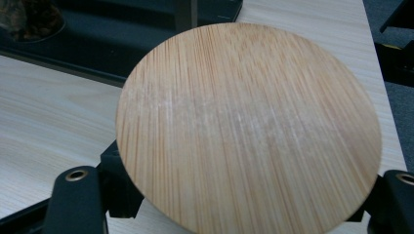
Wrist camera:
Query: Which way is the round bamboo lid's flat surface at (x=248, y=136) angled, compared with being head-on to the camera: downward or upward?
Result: Upward
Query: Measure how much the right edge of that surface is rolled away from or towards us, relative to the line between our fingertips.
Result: Towards us by 1 degree
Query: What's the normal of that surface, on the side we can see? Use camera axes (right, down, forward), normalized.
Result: x=-0.01, y=-0.51, z=-0.86
